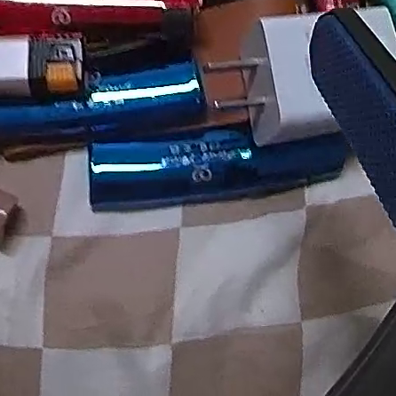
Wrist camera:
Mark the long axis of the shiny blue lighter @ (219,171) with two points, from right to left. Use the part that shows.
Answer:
(348,154) and (89,176)
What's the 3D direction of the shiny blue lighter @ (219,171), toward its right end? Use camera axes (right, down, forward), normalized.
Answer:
x=0.99, y=-0.04, z=0.11
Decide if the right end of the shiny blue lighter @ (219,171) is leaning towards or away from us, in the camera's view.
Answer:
Away.
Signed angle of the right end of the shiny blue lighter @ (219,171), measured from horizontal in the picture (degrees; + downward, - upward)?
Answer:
-5
